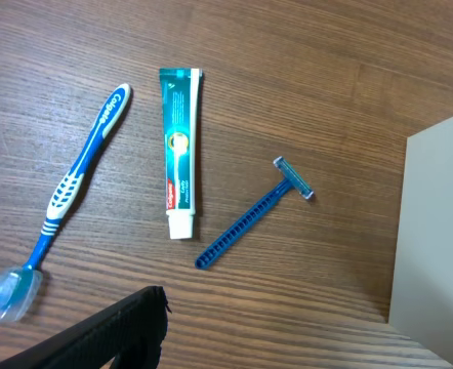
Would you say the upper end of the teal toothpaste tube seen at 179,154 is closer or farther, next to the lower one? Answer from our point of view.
farther

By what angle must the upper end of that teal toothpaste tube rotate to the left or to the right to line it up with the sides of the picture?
0°

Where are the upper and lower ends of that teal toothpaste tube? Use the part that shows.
180,66 and 179,238

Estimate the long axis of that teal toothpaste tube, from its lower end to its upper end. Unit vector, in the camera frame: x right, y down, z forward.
(-0.02, -0.98, 0.21)

